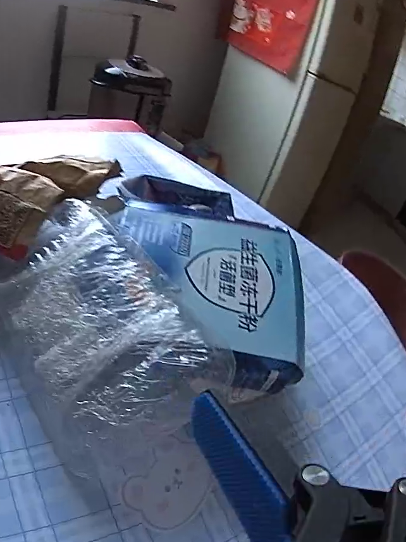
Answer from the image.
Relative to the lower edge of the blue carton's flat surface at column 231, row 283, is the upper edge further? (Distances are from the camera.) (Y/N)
Y
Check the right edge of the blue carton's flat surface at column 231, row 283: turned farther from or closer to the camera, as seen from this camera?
Farther
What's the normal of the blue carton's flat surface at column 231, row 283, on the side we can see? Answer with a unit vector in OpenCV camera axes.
[0.17, -0.67, -0.72]
